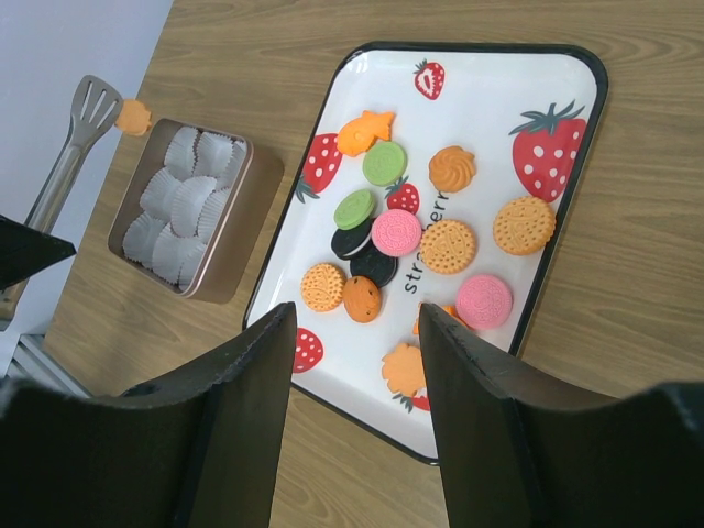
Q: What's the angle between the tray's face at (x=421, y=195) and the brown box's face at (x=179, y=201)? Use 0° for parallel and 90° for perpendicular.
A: 2°
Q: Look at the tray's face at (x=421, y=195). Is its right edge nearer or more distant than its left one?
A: Nearer
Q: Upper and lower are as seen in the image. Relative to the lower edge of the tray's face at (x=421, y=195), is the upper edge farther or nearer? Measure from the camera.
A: Farther
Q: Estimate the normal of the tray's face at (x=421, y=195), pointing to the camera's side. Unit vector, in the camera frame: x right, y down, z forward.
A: x=-0.50, y=-0.19, z=-0.85
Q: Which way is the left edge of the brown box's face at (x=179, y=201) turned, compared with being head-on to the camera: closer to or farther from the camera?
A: Farther
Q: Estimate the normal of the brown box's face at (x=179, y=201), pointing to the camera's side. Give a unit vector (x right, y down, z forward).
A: x=-0.48, y=-0.18, z=-0.86
